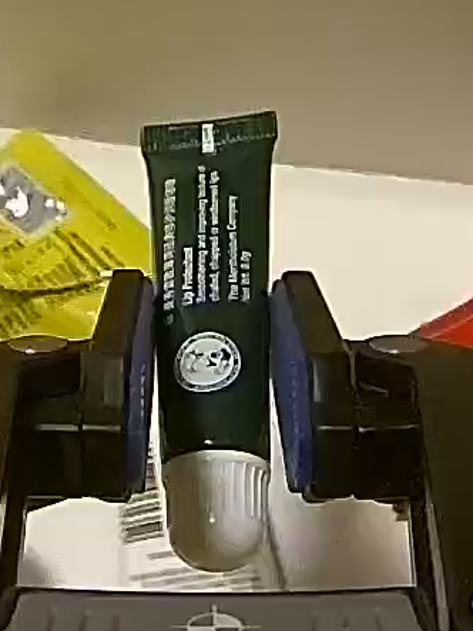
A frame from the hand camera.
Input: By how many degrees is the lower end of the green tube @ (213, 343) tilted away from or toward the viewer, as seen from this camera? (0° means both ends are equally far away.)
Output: Toward the viewer by 2°.
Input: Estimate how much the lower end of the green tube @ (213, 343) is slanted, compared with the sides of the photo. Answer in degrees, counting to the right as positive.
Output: 2
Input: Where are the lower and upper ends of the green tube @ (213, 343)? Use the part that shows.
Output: (221, 570) and (205, 115)
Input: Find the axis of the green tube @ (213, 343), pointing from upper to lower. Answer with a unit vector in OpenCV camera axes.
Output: x=0.04, y=1.00, z=-0.06
